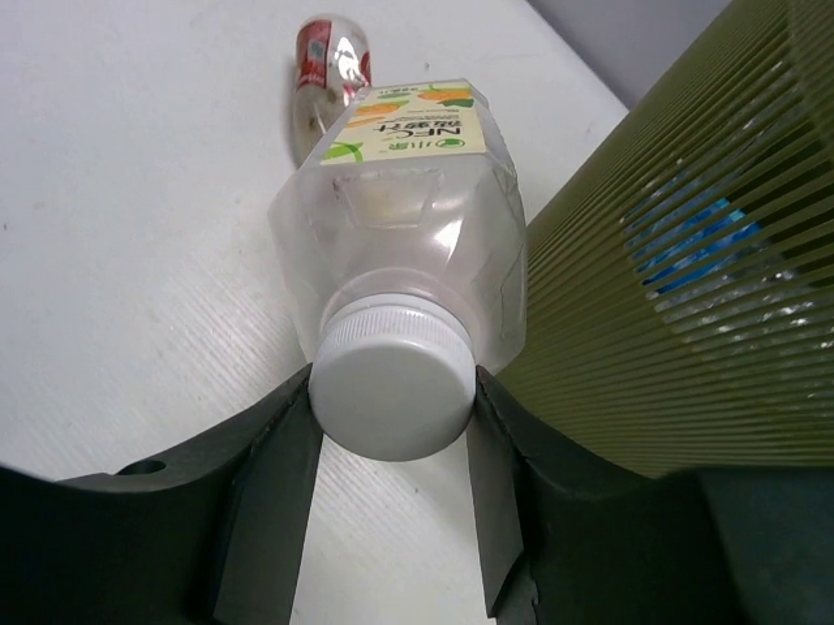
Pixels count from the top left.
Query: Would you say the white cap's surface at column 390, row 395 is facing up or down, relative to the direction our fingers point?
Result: Up
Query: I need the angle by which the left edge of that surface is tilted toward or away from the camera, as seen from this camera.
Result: Away from the camera by 3°
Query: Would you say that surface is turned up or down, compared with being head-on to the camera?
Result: Down
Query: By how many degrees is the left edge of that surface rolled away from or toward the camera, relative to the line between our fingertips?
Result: Toward the camera by 1°
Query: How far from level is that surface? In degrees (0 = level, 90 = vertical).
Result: 45°
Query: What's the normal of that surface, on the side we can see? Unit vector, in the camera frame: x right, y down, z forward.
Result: [0.01, 0.39, -0.92]
